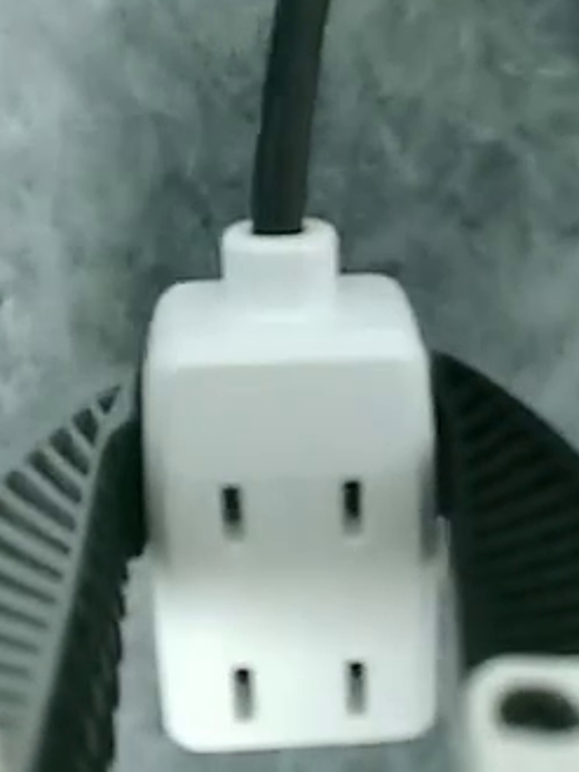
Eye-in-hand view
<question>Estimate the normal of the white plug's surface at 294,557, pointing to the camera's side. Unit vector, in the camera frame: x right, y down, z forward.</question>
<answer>x=-0.03, y=0.40, z=-0.92</answer>
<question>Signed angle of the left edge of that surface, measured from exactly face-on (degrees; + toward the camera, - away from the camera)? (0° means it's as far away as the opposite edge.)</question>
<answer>-2</answer>
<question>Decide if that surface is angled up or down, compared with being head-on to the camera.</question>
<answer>Down</answer>
